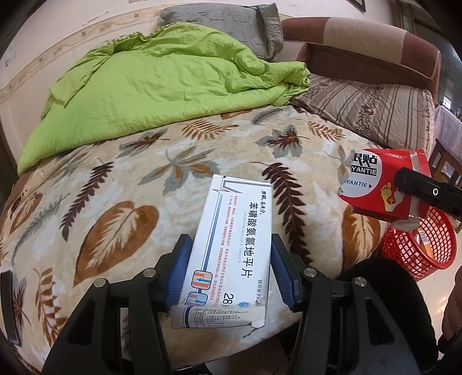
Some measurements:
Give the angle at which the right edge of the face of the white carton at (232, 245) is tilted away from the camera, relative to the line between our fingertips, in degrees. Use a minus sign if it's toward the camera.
0
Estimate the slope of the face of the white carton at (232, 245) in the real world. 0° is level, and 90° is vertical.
9 degrees
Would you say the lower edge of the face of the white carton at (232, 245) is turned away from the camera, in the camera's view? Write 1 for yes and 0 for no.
0
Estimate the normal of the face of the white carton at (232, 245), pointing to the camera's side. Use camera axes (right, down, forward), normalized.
(0.02, -0.64, -0.77)
